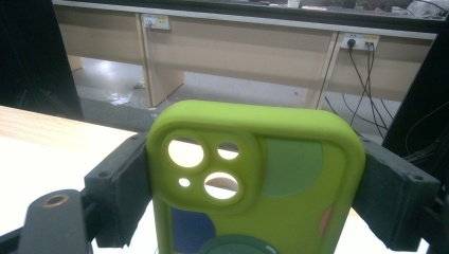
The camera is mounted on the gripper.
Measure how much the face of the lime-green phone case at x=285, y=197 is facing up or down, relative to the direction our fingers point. 1° down.
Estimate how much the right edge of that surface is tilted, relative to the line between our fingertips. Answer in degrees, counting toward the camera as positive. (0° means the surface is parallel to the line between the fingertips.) 5
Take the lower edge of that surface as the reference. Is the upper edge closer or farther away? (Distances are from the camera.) Closer.
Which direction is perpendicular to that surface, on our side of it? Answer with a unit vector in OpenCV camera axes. x=-0.08, y=0.32, z=-0.94
